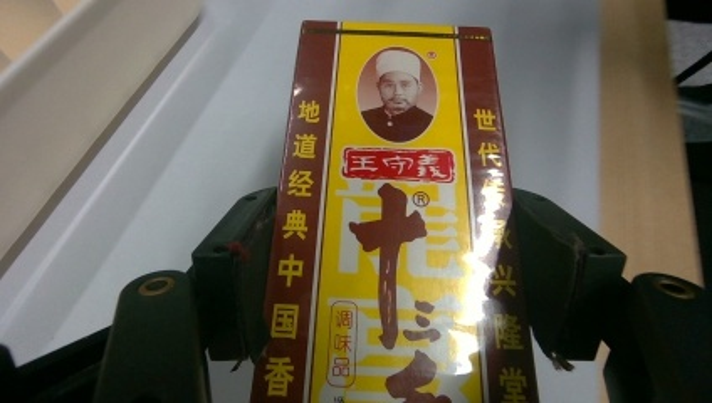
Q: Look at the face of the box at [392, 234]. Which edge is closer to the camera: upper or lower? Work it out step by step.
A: Normal (right, down, forward): (0.02, -0.39, -0.92)
Result: the lower edge
